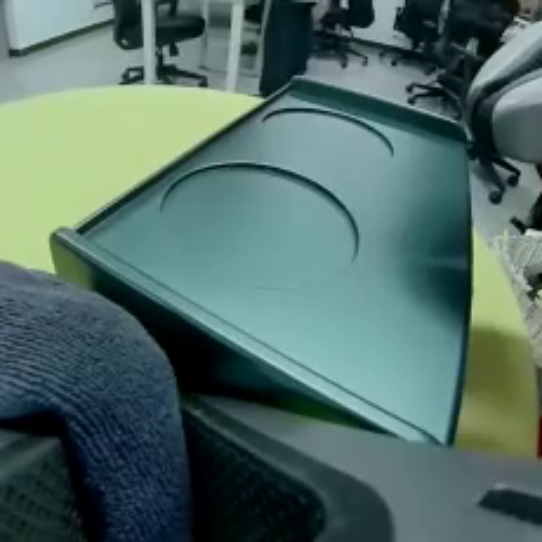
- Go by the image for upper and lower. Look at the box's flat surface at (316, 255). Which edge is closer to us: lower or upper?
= The lower edge
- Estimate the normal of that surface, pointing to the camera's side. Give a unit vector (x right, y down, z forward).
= x=0.22, y=-0.68, z=-0.70
